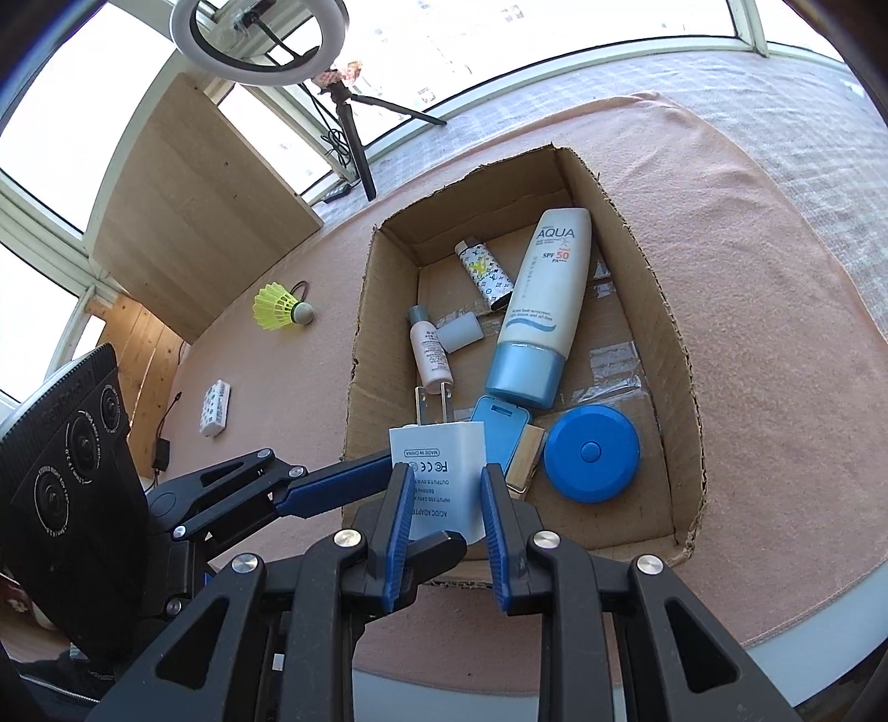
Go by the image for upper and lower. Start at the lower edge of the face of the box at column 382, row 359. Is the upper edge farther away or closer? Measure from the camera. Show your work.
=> Normal (right, down, forward): (0.82, -0.29, -0.50)
Result: Farther away
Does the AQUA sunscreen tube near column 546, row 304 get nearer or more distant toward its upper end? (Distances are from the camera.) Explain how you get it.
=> Ends: upper column 570, row 203; lower column 516, row 404
Axis, lower to upper (right, down, forward): (0.33, -0.92, 0.22)
Result: More distant
